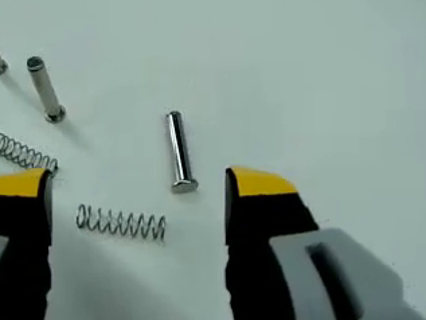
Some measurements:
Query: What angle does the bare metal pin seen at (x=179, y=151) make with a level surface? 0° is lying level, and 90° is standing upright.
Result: 6 deg.
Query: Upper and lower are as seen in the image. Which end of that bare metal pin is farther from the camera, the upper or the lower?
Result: Upper.
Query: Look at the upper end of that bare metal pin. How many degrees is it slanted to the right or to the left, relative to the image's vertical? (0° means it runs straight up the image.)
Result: 10 deg left.
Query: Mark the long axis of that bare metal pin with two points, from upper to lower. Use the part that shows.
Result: (x=172, y=111) and (x=186, y=192)
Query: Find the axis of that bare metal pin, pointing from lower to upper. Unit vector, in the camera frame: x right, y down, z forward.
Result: x=-0.23, y=-0.85, z=0.47
